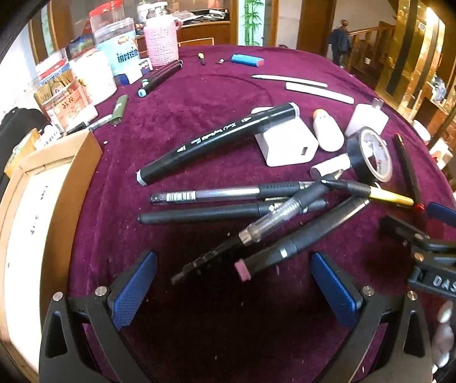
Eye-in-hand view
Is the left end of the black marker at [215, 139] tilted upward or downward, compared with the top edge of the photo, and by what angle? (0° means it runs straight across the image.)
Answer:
25 degrees down.
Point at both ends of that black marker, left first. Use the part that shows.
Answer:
[137, 181] and [298, 107]
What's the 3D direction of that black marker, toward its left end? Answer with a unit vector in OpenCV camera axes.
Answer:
[-0.91, 0.42, 0.04]
